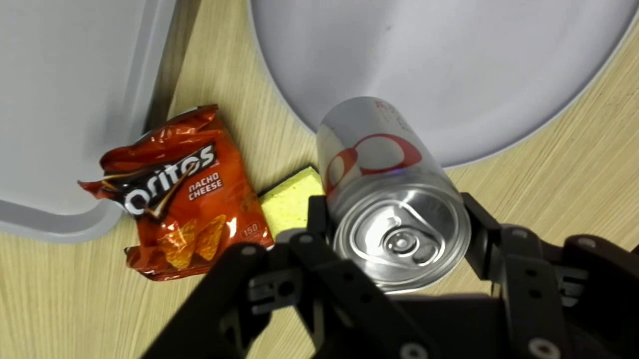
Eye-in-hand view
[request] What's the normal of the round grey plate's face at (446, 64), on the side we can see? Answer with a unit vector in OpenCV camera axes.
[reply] x=0.08, y=0.55, z=-0.83
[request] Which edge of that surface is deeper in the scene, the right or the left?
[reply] right
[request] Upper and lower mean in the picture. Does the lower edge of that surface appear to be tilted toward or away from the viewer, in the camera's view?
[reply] away
